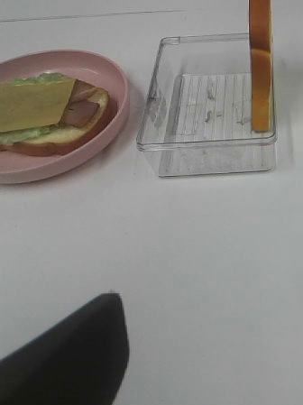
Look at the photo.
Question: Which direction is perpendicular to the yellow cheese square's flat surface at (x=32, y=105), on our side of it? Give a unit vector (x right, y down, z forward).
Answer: x=-0.28, y=-0.62, z=-0.73

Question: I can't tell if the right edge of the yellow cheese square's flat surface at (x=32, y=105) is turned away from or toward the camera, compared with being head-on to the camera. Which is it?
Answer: Toward.

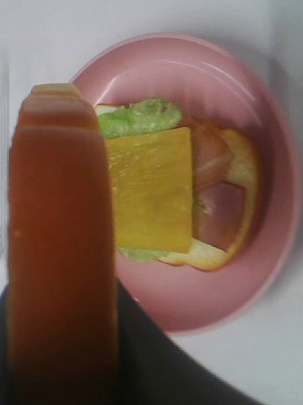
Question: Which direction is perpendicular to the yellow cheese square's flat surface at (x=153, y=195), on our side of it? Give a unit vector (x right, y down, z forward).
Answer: x=-0.50, y=-0.02, z=-0.87

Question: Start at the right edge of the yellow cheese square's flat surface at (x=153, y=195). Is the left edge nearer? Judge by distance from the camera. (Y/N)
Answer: N

